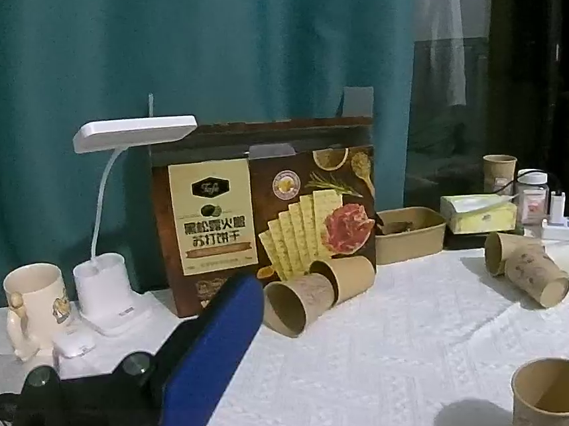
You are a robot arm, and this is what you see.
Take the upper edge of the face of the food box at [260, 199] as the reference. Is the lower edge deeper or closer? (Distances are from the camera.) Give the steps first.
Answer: Normal (right, down, forward): (0.31, 0.26, -0.91)
Result: Deeper
